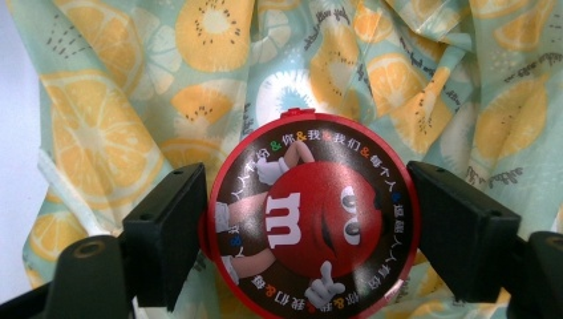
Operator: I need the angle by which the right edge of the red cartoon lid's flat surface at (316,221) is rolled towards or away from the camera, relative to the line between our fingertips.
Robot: 1° away from the camera
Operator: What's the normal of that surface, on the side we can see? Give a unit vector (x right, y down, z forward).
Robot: x=0.02, y=-0.03, z=-1.00
